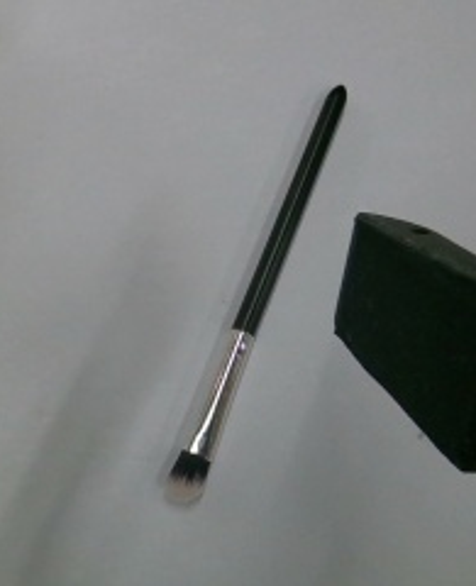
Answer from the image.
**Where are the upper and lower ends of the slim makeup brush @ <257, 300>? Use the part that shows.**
<339, 85> and <178, 502>

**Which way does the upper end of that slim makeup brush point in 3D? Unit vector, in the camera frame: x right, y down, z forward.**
(0.34, -0.88, 0.34)

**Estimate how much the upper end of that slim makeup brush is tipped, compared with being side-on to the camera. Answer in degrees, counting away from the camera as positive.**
23

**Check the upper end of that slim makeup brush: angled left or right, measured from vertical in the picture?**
Right

